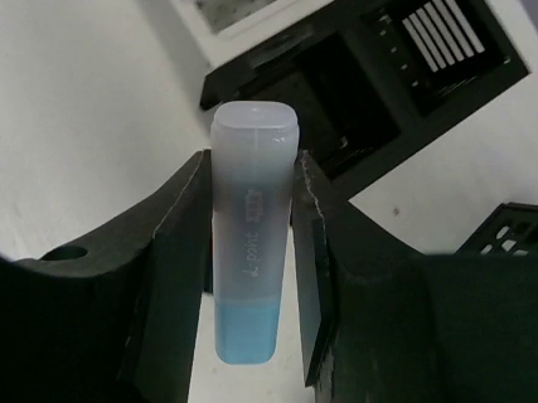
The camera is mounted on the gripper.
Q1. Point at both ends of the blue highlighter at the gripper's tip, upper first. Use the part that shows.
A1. [254, 101] and [242, 364]

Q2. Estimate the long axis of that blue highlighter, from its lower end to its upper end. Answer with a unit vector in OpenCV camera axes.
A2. (0.05, -0.73, -0.68)

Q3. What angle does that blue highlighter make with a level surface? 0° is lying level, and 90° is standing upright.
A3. 40°.

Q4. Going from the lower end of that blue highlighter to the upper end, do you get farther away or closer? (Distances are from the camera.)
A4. Closer.

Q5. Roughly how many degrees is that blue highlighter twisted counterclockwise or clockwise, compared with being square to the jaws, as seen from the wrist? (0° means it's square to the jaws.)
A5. CW by 3°.

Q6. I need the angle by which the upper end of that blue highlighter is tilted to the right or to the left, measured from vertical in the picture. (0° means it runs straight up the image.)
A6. Right by 3°.

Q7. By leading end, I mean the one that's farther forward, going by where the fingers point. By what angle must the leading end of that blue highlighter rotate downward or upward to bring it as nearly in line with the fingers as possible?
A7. Turn it down by 71°.

